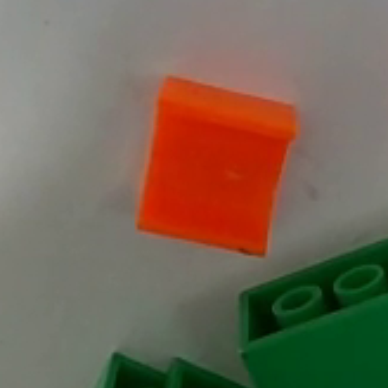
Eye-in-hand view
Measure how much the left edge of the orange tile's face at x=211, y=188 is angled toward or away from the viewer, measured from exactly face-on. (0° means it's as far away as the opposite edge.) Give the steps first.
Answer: Normal (right, down, forward): (0.01, 0.09, -1.00)
Result: 2 degrees toward
